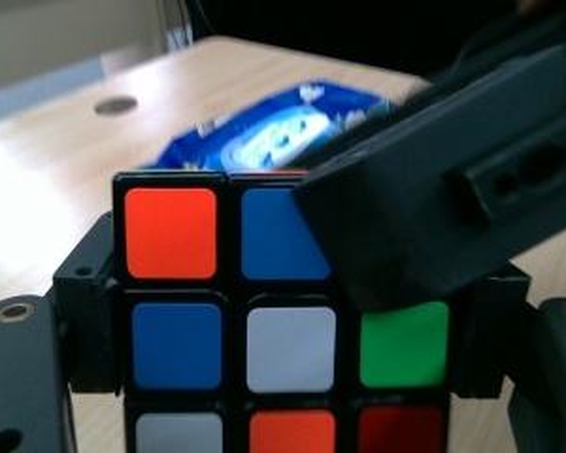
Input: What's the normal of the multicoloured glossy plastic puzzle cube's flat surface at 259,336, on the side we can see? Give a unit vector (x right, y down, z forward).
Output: x=0.09, y=0.07, z=-0.99
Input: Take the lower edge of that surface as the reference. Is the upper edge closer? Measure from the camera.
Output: yes
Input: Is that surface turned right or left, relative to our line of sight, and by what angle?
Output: 2 deg right
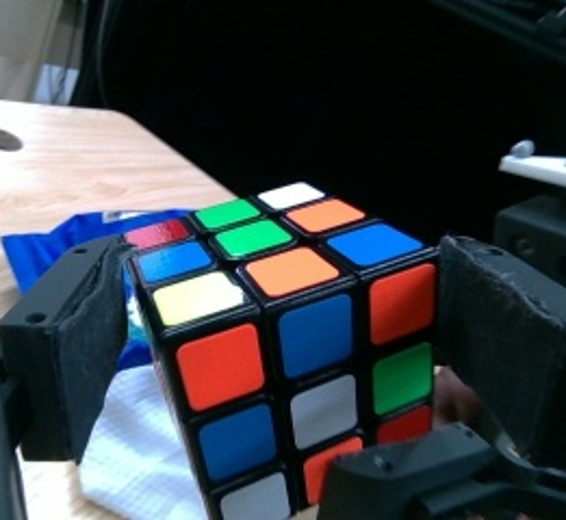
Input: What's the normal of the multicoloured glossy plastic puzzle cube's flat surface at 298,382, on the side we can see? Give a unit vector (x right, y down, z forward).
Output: x=0.39, y=0.29, z=-0.88
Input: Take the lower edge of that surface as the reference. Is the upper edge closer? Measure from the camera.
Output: yes
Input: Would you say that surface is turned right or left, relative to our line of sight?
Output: right
